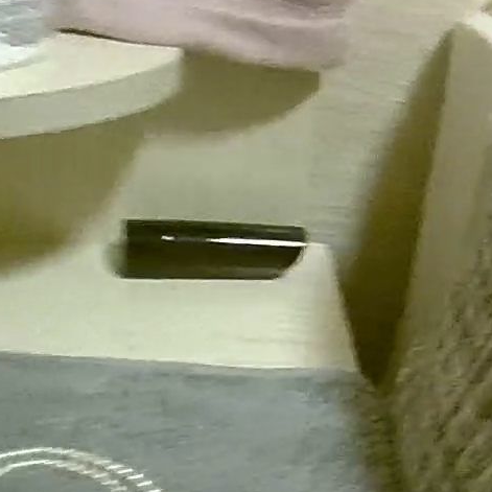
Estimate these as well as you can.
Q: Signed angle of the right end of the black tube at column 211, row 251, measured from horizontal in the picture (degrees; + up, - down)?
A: -1
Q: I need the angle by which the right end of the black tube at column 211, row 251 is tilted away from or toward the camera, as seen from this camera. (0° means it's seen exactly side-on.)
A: 3 degrees away from the camera
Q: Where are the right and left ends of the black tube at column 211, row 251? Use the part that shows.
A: column 306, row 254 and column 116, row 249
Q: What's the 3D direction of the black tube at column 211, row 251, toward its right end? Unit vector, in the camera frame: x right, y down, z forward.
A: (0.99, 0.03, 0.10)
